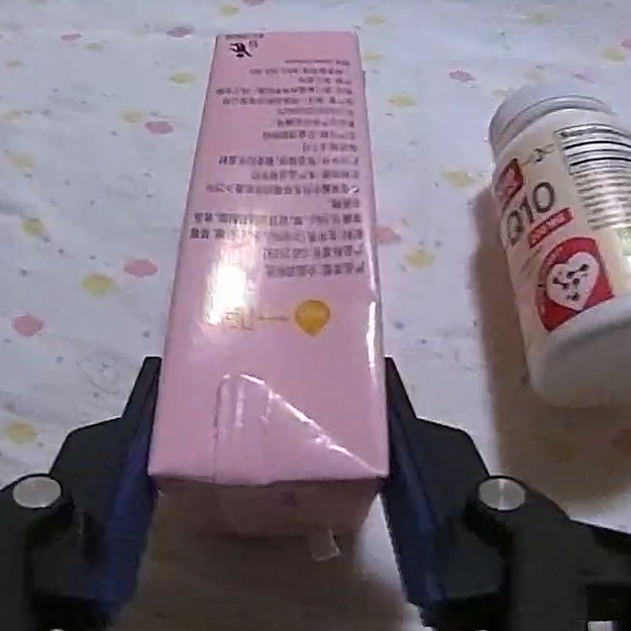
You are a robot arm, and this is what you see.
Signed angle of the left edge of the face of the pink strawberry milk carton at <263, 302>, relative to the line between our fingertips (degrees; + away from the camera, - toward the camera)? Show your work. Normal (right, down, forward): [0.01, -0.50, -0.87]
Line between the fingertips: [1.00, 0.00, 0.08]
Result: 3
